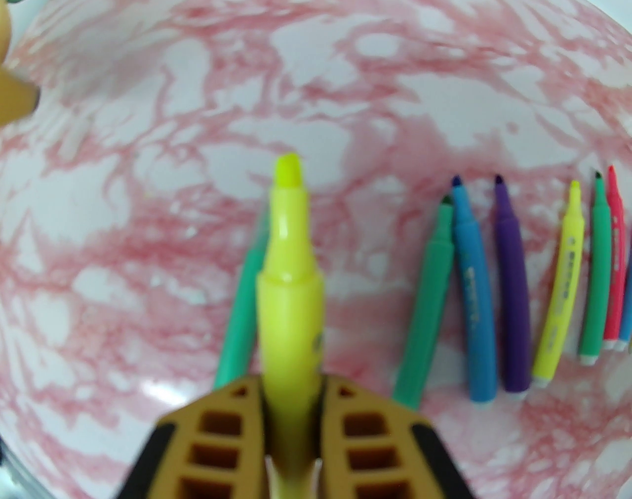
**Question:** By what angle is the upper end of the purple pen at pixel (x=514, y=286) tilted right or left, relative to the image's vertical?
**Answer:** 5 degrees left

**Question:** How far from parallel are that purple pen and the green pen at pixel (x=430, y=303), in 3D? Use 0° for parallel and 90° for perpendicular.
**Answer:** 17 degrees

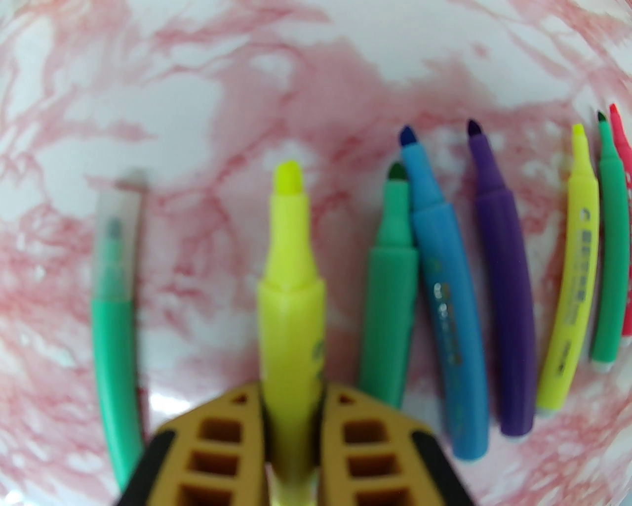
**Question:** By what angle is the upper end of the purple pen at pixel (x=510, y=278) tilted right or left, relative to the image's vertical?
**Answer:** 8 degrees left

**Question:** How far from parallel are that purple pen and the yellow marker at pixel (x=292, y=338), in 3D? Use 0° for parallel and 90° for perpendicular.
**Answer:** 16 degrees

